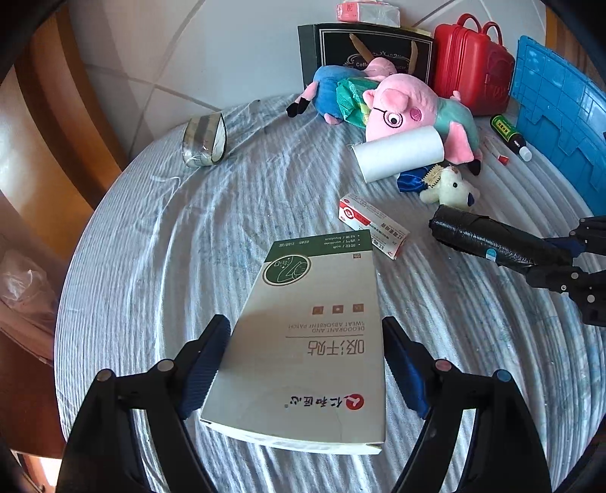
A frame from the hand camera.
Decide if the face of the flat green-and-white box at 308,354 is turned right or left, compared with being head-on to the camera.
Left
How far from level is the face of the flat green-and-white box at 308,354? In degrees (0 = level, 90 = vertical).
27°
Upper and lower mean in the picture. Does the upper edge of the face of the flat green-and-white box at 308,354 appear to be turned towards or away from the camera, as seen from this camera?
Away
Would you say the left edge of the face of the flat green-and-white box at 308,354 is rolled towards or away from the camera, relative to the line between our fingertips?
Away
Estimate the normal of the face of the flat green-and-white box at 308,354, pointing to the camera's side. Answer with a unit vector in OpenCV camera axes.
x=-0.23, y=-0.84, z=-0.48
